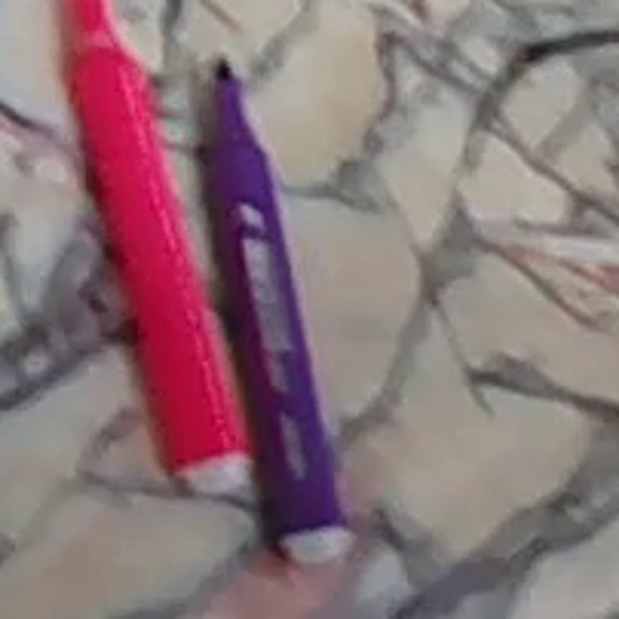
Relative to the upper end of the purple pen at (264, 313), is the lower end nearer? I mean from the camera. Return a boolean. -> true
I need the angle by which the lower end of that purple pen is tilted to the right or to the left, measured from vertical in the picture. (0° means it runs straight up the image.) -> 12° right
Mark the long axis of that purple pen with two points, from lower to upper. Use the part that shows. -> (315, 558) and (215, 67)
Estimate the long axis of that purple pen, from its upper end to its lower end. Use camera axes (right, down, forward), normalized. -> [0.20, 0.95, -0.23]
